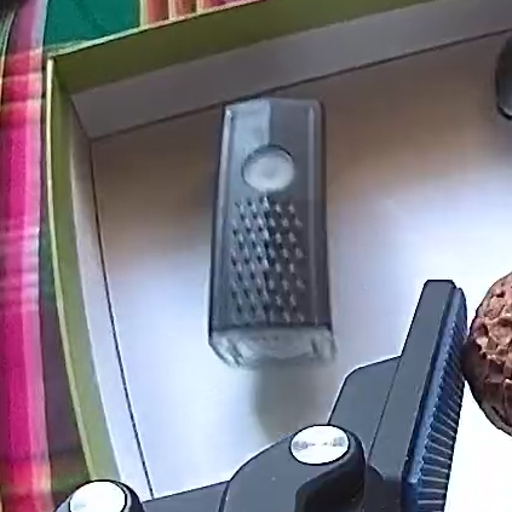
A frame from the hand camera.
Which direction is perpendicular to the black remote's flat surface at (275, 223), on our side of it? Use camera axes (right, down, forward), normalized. (-0.13, -0.51, -0.85)
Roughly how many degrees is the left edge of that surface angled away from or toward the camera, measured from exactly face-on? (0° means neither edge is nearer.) away by 7 degrees
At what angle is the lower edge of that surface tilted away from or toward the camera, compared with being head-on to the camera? toward by 33 degrees
